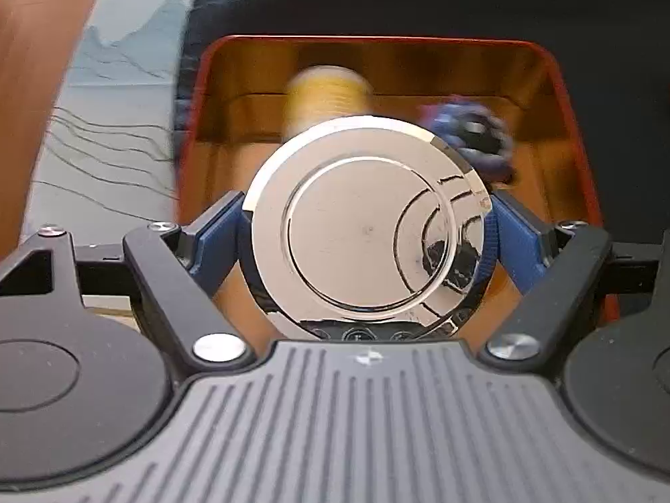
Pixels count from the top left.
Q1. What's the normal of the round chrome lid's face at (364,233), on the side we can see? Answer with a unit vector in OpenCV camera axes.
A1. (-0.05, -0.12, -0.99)

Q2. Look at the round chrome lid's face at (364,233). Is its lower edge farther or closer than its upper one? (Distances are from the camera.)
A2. Closer

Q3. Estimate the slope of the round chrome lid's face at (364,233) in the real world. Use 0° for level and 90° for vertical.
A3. 10 degrees

